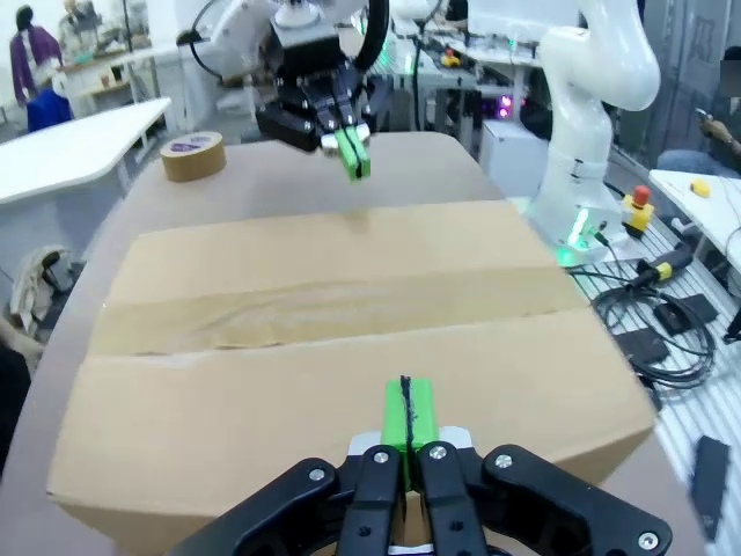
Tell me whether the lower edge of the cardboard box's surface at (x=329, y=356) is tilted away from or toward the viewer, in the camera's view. Toward.
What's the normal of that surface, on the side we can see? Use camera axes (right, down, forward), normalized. x=0.01, y=-0.75, z=-0.66
